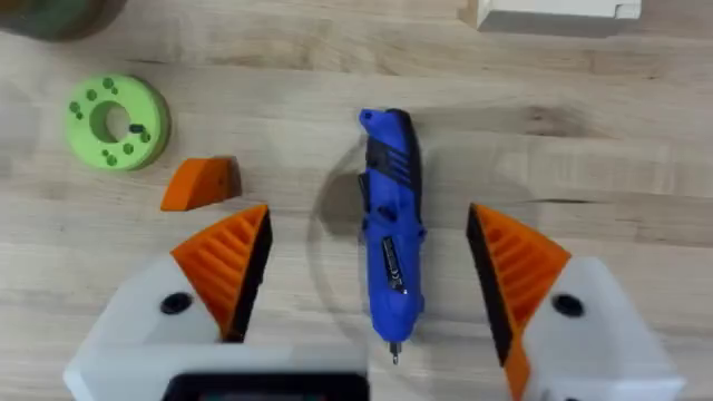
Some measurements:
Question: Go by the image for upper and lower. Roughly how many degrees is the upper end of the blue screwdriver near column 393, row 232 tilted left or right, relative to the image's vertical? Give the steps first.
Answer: Ends: upper column 390, row 108; lower column 397, row 363
Result: 2° left

